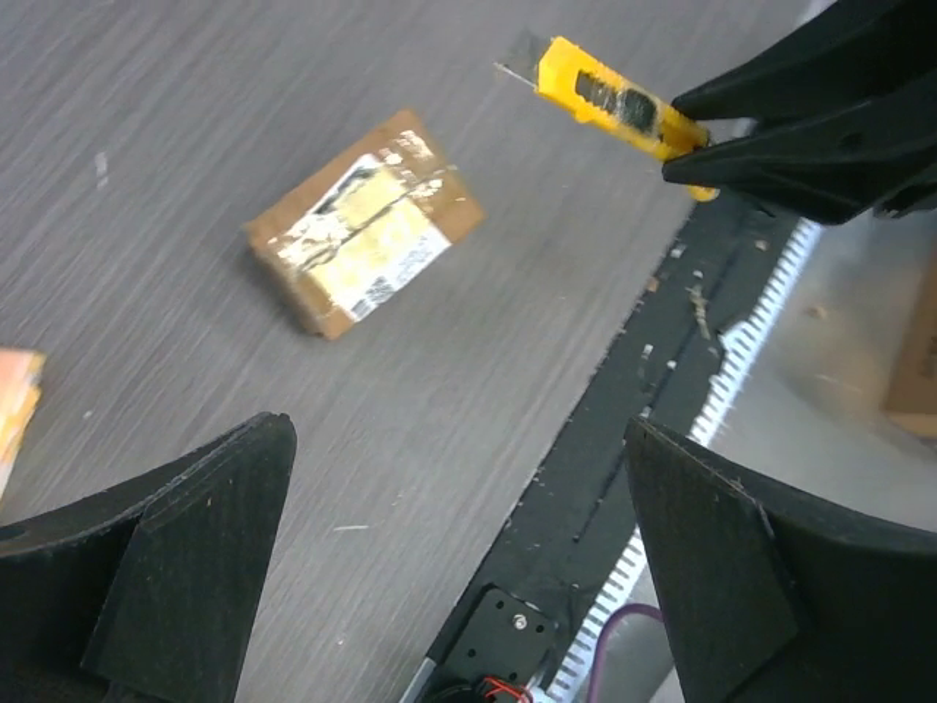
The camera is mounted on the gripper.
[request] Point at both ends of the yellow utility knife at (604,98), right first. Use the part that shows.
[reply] (699,156) and (508,39)
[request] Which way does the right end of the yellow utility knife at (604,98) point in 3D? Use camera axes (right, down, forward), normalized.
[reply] x=0.80, y=0.15, z=0.58
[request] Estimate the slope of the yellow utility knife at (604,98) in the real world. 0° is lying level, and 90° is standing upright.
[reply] 19°
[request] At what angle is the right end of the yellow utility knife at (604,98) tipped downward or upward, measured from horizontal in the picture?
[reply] Down by 32°
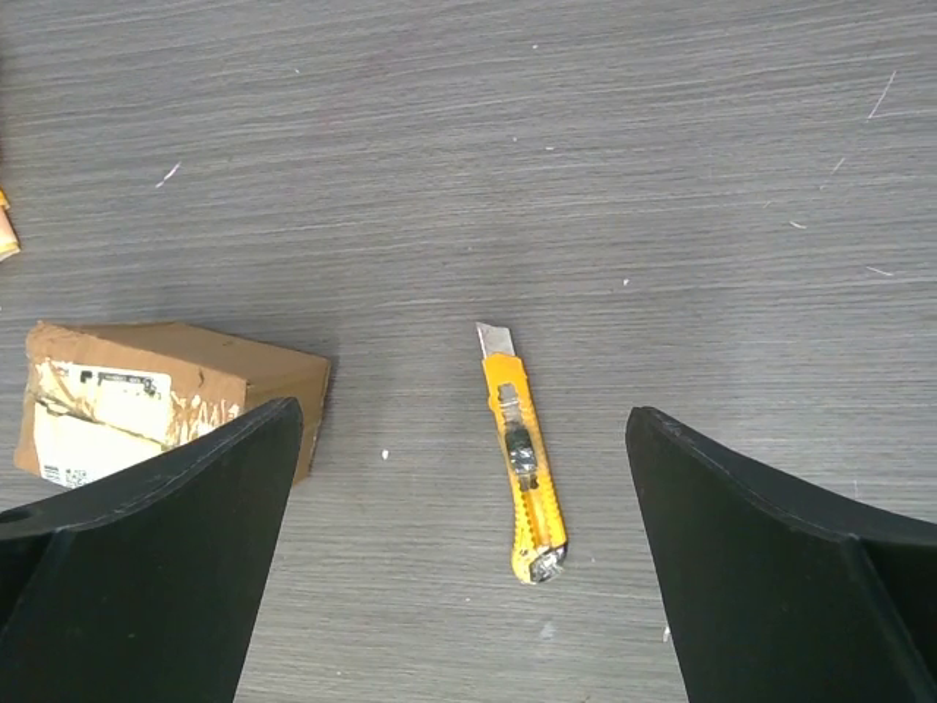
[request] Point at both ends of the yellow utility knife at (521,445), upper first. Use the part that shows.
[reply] (491,320) and (553,579)
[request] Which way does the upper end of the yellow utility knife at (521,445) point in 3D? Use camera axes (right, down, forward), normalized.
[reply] x=-0.23, y=-0.97, z=0.09
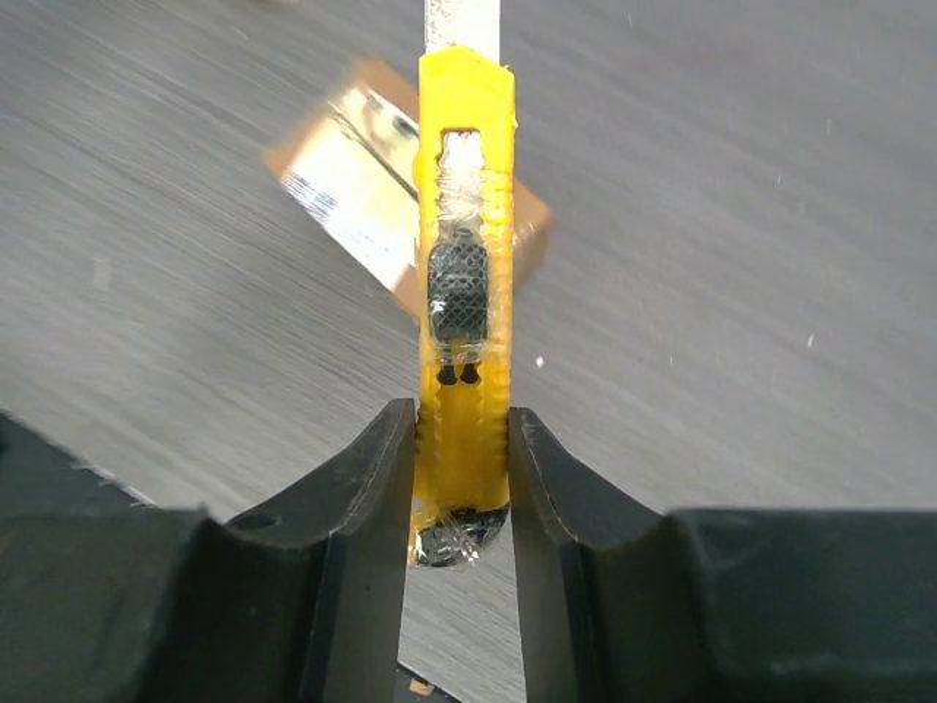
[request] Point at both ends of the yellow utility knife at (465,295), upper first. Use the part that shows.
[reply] (468,0) and (462,566)
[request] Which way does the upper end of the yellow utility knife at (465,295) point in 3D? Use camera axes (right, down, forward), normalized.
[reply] x=0.01, y=-0.99, z=-0.13
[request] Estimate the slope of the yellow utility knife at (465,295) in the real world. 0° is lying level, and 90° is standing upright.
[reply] 18°
